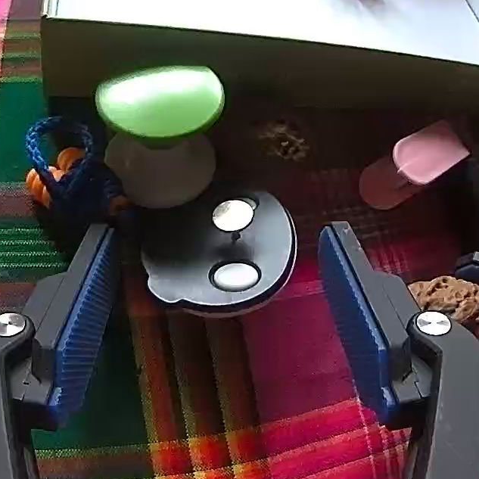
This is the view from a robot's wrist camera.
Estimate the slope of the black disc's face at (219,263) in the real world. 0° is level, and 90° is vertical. 26°
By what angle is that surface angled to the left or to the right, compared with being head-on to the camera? left by 3°
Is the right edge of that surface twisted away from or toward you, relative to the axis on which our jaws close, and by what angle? toward by 4°
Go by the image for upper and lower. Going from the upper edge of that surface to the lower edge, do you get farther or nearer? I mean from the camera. nearer
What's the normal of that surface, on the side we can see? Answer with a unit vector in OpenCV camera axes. x=-0.02, y=-0.60, z=-0.80
